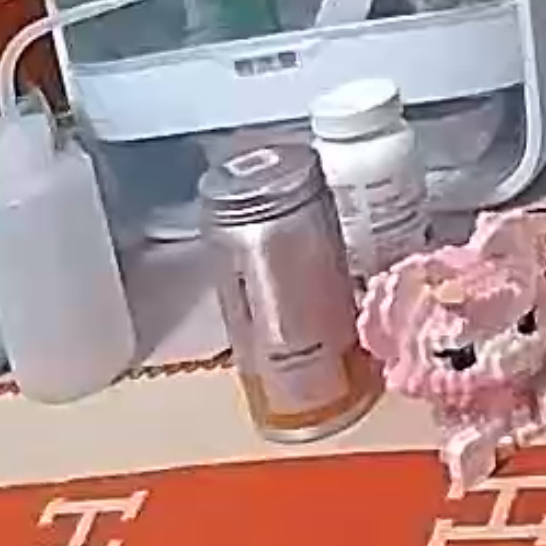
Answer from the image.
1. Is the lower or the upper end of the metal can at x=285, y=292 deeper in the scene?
The lower end
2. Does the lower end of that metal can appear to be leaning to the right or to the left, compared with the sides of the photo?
To the right
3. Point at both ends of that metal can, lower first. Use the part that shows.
x=322, y=435 and x=250, y=148
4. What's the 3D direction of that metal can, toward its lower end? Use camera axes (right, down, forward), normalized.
x=0.25, y=0.89, z=0.37
